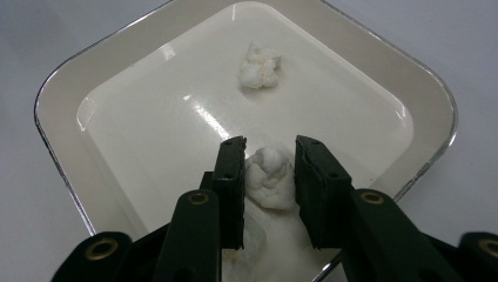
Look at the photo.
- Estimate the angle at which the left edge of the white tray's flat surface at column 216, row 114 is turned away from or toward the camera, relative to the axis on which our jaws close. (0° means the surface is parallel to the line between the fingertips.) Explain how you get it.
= Normal (right, down, forward): x=-0.07, y=-0.44, z=-0.90
Line between the fingertips: x=1.00, y=0.01, z=0.01
Result: Away by 5 deg.
